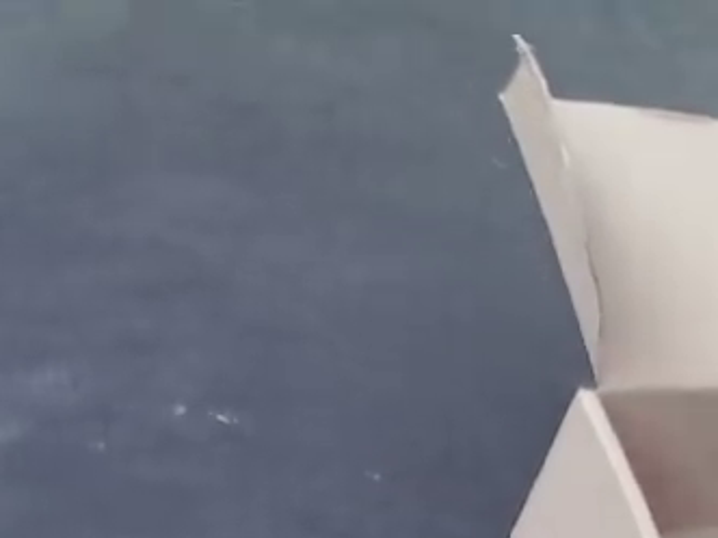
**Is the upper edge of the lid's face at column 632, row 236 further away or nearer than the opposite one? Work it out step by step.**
Normal (right, down, forward): (0.28, -0.53, -0.80)
Result: Further away

